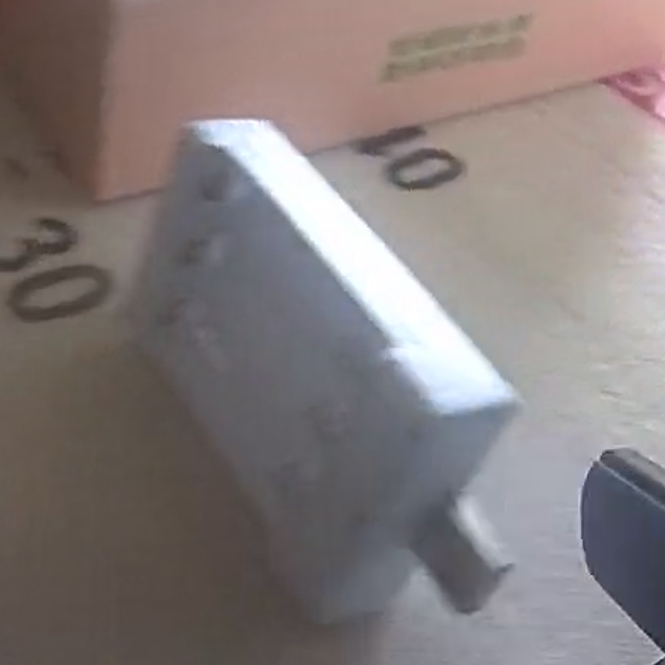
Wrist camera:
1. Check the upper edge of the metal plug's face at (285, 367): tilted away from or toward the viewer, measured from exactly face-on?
Toward the viewer
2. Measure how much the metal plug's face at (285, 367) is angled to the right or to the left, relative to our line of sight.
To the left by 56°
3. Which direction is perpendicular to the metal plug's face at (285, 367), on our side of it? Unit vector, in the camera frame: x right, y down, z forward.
x=-0.80, y=0.11, z=-0.59
